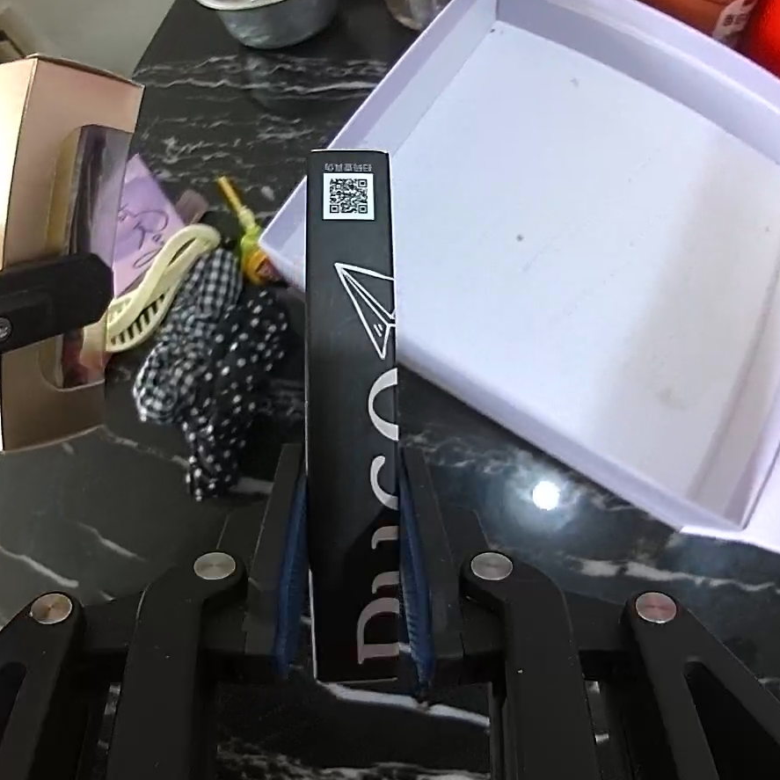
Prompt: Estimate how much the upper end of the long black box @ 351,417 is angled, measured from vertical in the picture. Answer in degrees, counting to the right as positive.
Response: 0

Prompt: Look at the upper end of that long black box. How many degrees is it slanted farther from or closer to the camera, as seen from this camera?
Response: 0°.

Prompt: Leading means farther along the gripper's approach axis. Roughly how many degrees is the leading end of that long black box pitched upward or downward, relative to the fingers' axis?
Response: Up by 65°.

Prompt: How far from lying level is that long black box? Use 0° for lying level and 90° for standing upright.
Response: 7°.

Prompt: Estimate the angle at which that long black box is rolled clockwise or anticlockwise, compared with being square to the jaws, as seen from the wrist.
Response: 0°.

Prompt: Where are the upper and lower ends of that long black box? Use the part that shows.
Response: 352,150 and 351,682

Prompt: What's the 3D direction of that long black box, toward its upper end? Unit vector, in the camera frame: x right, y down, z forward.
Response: x=-0.01, y=-1.00, z=0.05

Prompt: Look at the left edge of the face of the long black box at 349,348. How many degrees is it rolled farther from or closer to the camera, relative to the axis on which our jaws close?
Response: Closer by 2°.

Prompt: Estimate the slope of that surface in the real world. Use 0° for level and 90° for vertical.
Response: 15°.

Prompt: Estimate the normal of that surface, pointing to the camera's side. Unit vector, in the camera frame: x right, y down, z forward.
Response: x=0.11, y=-0.03, z=-0.99

